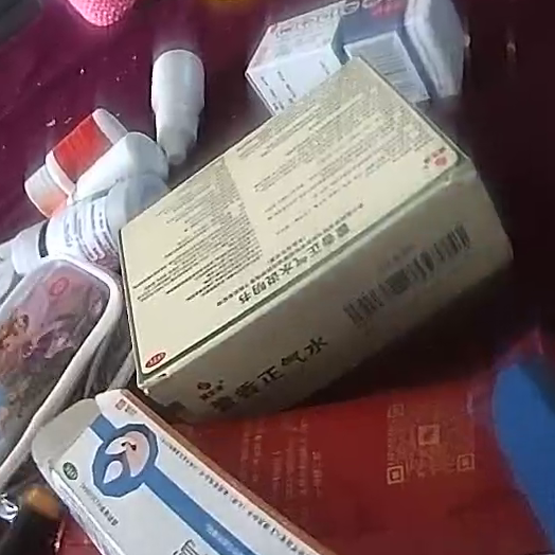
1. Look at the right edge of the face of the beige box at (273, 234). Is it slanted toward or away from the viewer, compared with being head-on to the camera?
Toward
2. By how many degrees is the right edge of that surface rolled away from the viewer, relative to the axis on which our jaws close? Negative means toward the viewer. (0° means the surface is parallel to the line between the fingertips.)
-34
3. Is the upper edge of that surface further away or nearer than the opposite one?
Further away
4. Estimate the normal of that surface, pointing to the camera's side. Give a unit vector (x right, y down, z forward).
x=-0.51, y=-0.52, z=-0.69
